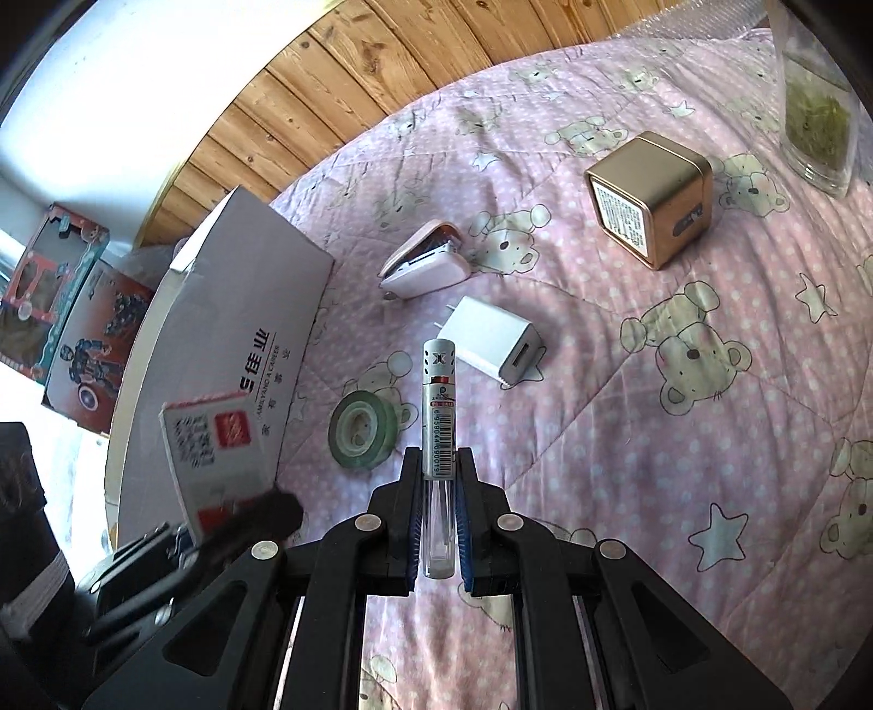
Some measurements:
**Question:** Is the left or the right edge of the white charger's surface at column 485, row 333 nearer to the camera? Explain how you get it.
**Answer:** Normal (right, down, forward): (-0.54, -0.38, -0.76)
Result: the right edge

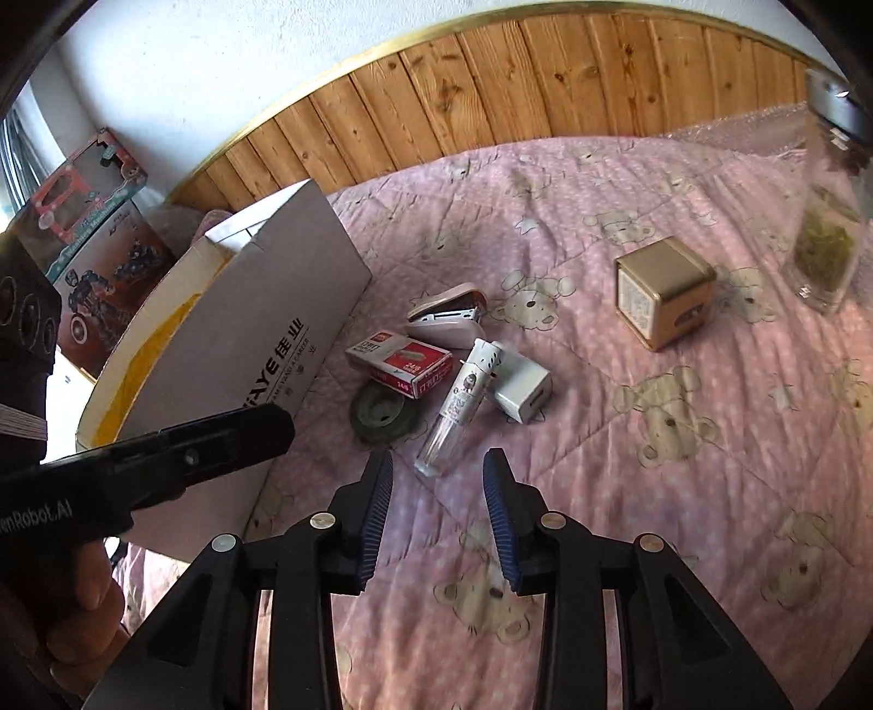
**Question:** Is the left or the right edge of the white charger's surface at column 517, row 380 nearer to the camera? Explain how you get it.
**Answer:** Normal (right, down, forward): (-0.36, -0.59, -0.73)
Result: the right edge

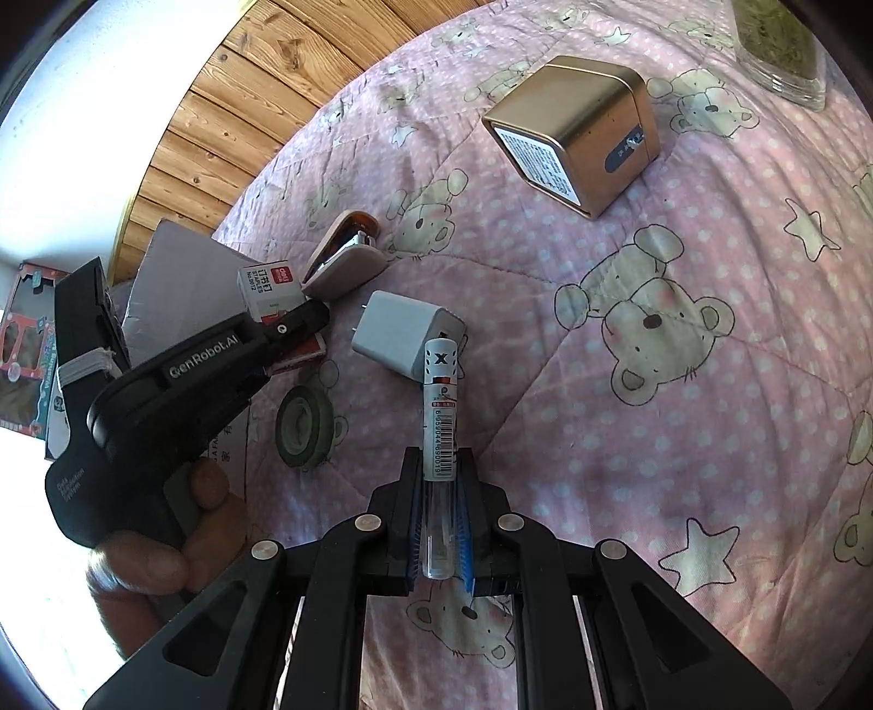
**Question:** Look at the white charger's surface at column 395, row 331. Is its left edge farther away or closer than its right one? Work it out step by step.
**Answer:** Normal (right, down, forward): (-0.58, -0.25, -0.77)
Result: farther away

